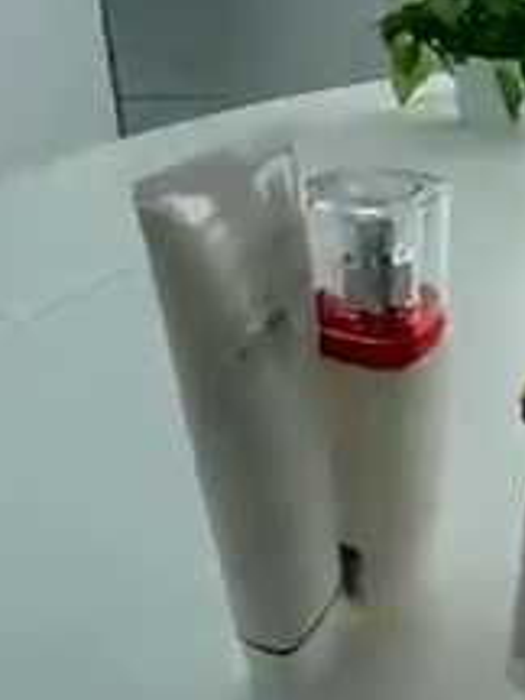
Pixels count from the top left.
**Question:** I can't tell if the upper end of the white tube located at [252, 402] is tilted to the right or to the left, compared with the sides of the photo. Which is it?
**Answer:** To the left

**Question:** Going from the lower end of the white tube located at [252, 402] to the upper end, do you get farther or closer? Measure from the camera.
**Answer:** Closer

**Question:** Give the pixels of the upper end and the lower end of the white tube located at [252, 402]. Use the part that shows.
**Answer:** [212, 152] and [297, 653]

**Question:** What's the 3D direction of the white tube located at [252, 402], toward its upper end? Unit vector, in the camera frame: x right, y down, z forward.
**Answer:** x=-0.13, y=-0.88, z=-0.46

